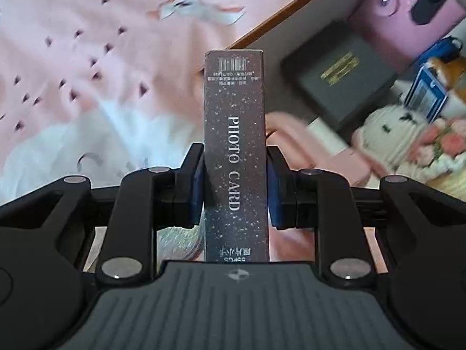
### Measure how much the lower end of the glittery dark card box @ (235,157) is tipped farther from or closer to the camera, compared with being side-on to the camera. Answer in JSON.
{"direction": "closer", "degrees": 8}

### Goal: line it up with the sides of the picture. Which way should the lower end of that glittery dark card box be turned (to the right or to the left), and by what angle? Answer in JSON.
{"turn": "left", "degrees": 1}

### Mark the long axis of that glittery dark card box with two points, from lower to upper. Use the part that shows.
(238,263) and (232,50)

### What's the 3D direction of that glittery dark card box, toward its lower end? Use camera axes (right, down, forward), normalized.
(0.02, 1.00, -0.08)

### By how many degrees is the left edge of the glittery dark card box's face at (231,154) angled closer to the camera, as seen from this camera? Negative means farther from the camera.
-4

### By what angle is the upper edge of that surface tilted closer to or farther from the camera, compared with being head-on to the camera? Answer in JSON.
{"direction": "farther", "degrees": 7}

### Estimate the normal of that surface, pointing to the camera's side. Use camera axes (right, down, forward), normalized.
(-0.07, -0.08, -0.99)

